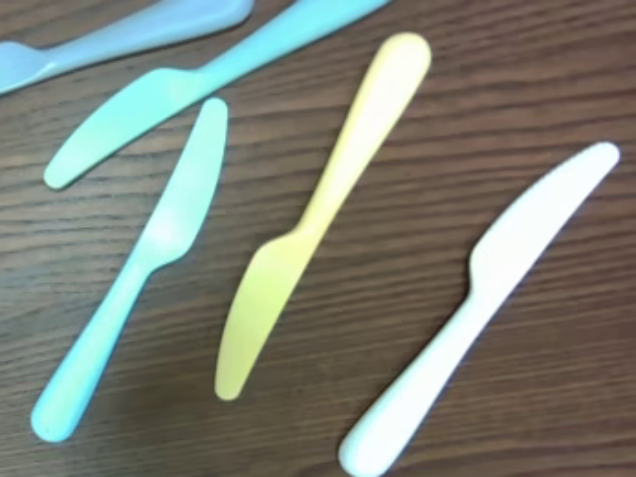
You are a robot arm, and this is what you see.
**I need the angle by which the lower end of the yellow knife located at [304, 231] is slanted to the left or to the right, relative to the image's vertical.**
left by 32°

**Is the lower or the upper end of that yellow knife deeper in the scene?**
upper

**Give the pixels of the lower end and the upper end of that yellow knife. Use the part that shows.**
[207, 390] and [423, 37]

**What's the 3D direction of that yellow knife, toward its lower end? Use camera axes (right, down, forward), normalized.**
x=-0.48, y=0.86, z=-0.18

